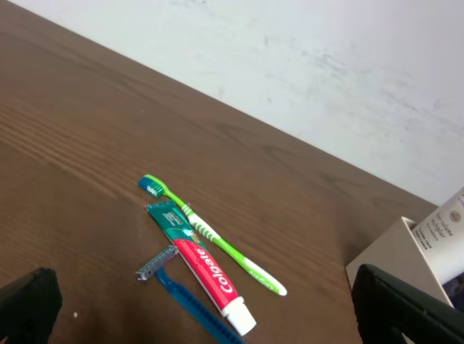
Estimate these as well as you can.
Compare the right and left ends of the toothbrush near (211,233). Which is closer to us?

the right end

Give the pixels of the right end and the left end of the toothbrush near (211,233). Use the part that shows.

(284,297) and (144,175)

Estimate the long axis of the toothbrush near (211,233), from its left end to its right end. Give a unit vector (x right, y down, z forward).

x=0.77, y=0.60, z=-0.23

